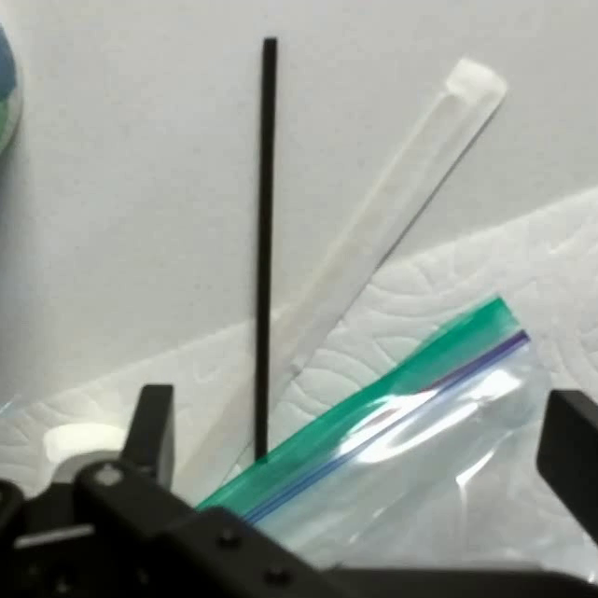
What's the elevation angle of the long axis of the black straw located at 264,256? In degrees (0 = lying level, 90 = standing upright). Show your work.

Ends: upper 269,37; lower 260,459
Axis, lower to upper (right, down, forward): x=0.03, y=-0.98, z=-0.18
Up: x=-0.01, y=0.19, z=-0.98
Result: 0°

